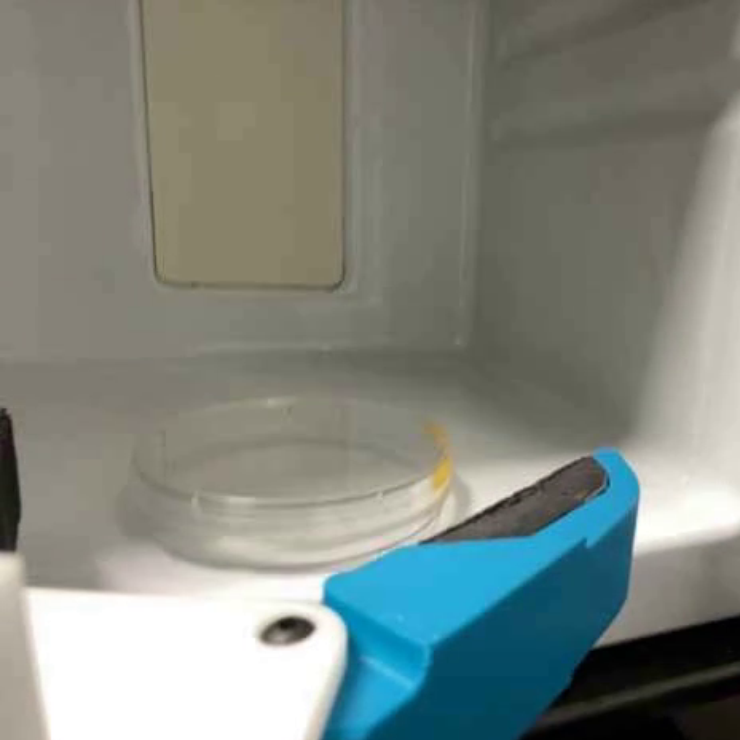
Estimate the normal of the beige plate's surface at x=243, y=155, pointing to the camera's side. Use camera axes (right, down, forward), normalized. (0.13, 0.25, -0.96)
